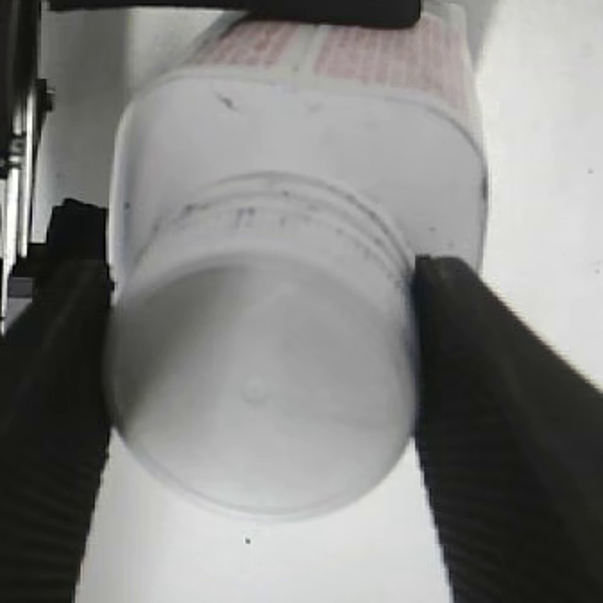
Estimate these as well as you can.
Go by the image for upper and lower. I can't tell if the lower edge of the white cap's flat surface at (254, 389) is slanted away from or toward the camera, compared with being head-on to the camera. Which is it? Away
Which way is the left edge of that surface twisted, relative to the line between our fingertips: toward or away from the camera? Away
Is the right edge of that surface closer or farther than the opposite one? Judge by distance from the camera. Closer
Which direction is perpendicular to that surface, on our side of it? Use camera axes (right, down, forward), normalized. x=-0.17, y=0.45, z=-0.87
